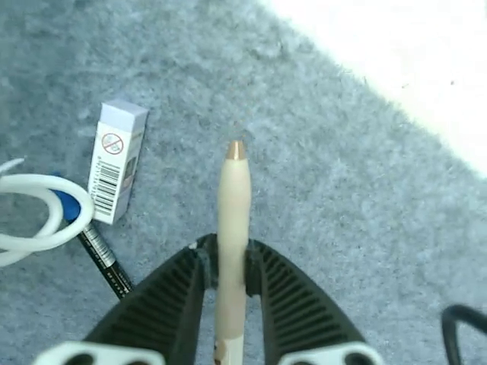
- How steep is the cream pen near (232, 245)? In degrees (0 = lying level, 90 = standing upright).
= 8 degrees
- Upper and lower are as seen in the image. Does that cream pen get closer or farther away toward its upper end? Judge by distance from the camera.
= closer
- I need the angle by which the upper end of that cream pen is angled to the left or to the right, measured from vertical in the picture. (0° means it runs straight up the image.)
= right by 2 degrees
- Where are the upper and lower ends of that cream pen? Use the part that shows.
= (237, 140) and (227, 364)
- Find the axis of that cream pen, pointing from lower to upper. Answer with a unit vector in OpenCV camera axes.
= [0.05, -0.95, -0.31]
